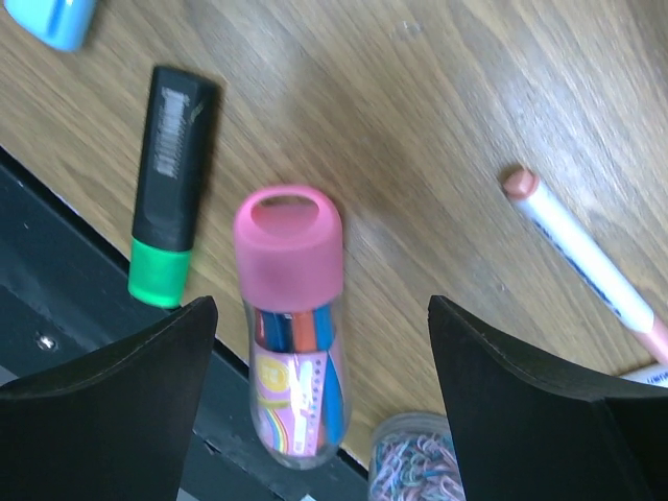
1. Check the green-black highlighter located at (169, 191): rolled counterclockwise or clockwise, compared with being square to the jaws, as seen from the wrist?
Clockwise
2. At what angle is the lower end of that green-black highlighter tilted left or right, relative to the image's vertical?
8 deg left
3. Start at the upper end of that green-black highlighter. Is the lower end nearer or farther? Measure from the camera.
Farther
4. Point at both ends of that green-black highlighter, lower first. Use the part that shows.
(154, 306) and (186, 71)
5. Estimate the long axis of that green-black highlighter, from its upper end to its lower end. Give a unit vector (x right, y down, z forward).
(-0.30, 0.84, 0.45)
